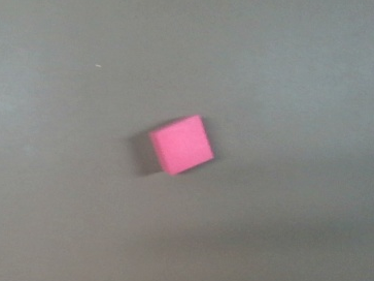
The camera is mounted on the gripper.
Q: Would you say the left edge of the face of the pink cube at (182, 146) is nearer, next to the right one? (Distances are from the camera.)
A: Yes.
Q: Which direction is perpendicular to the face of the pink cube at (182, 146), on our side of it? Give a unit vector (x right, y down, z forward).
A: (0.20, 0.03, -0.98)
